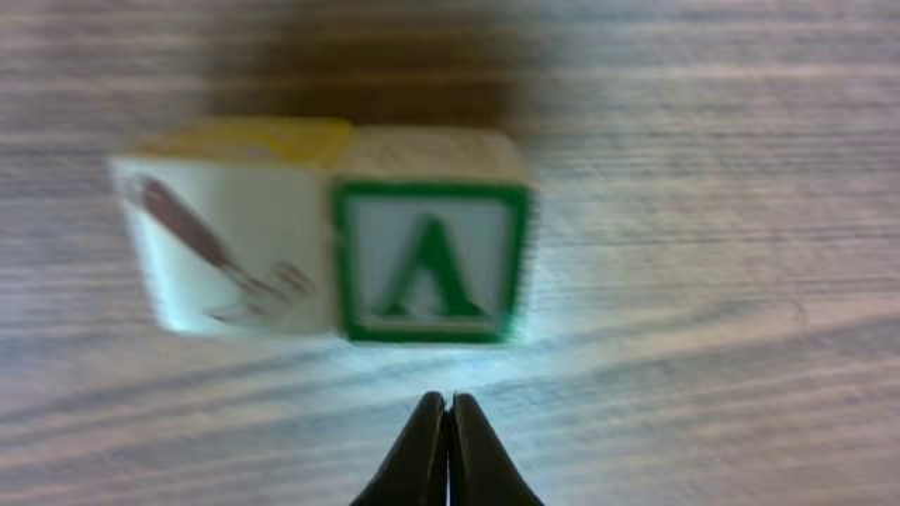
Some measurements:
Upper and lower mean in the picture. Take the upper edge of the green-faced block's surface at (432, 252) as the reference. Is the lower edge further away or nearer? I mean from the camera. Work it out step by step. Normal (right, down, forward): [0.02, 0.44, -0.90]
Result: further away
